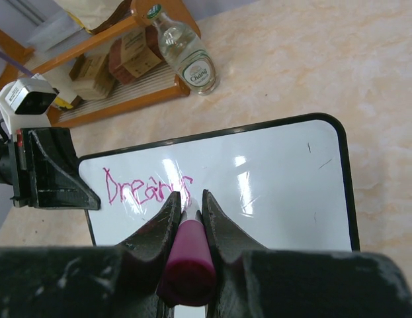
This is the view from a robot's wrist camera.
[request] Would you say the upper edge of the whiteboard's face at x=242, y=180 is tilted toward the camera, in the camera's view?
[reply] yes
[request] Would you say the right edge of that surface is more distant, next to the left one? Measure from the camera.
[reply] no
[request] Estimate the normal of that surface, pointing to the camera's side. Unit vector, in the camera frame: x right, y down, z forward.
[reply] (-0.41, 0.14, -0.90)
